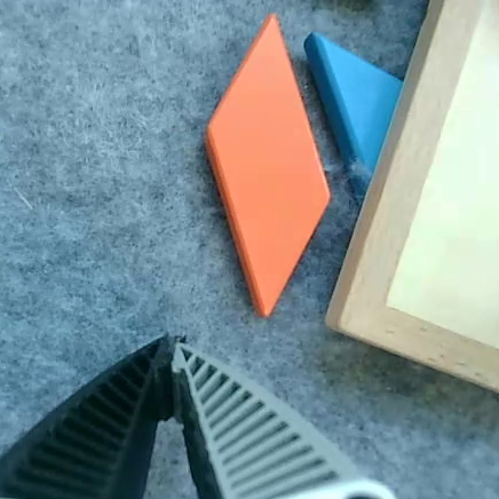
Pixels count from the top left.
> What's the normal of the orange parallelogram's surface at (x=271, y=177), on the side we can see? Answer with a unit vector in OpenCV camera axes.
(0.20, -0.08, -0.98)
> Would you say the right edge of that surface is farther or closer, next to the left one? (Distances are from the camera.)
Farther
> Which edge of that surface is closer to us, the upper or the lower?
Lower
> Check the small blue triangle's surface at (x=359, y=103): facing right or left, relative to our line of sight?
Right
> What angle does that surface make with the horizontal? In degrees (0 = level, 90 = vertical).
4 degrees
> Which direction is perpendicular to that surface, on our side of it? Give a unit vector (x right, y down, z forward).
(0.26, -0.07, -0.96)
